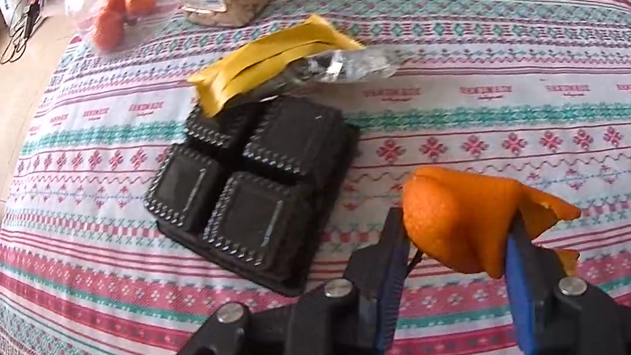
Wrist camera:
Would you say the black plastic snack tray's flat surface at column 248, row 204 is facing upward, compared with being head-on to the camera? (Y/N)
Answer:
Y
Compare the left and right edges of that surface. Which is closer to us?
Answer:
the right edge
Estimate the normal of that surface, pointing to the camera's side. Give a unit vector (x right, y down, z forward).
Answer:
(-0.19, -0.42, -0.89)
